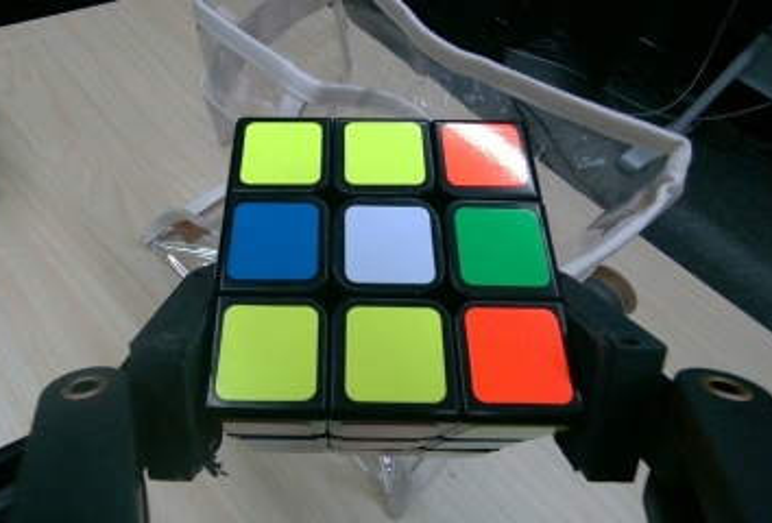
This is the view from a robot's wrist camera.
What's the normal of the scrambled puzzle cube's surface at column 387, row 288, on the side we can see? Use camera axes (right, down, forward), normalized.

(0.11, -0.46, -0.88)

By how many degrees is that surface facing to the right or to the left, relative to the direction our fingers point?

1° right

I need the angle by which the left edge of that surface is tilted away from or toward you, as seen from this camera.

7° toward

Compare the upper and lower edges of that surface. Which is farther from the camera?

Upper

